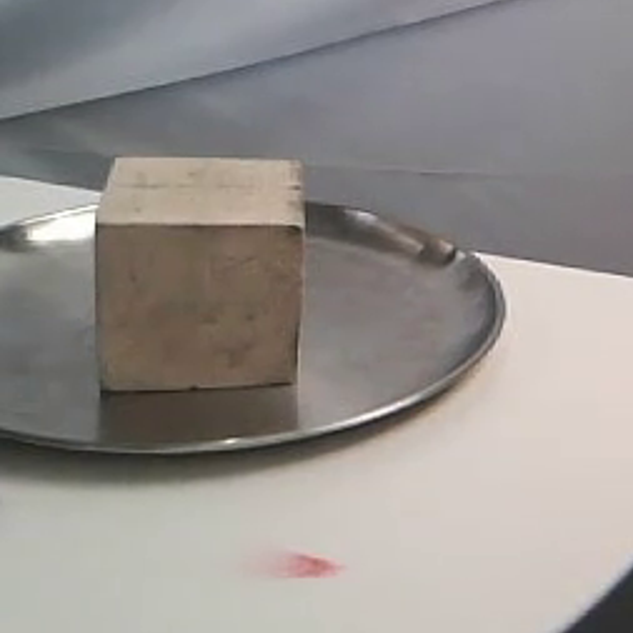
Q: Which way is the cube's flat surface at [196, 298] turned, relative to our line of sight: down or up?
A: Down.
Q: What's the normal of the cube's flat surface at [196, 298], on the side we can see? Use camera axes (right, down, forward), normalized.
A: [0.03, 0.45, -0.89]
